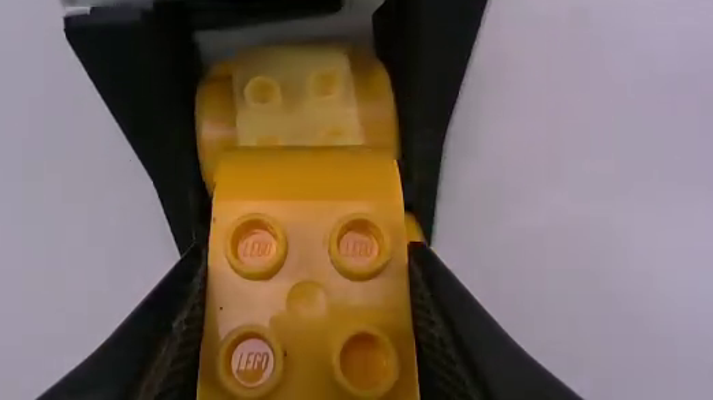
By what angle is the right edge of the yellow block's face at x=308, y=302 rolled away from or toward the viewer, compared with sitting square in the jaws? 0°.
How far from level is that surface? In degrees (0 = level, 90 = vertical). 2°.
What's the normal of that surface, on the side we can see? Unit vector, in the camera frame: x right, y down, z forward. (0.06, -0.27, -0.96)
